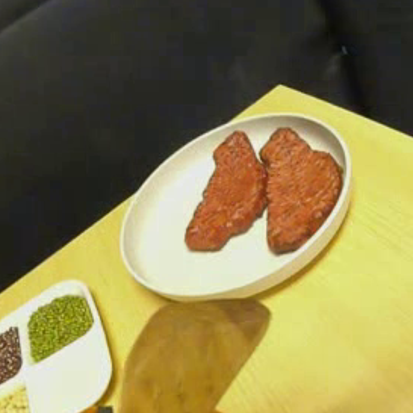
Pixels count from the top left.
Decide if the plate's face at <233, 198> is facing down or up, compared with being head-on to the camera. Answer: up
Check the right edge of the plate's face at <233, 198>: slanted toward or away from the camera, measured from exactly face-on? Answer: toward
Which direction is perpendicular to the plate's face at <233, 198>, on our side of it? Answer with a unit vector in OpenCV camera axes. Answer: [-0.55, -0.57, -0.61]
